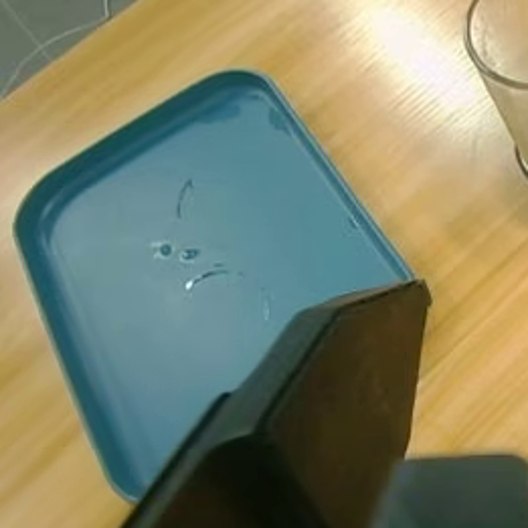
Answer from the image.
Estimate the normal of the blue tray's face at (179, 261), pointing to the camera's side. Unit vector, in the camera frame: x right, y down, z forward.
x=-0.54, y=-0.44, z=-0.72
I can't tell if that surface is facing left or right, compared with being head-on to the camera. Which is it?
left
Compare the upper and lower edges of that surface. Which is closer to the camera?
lower
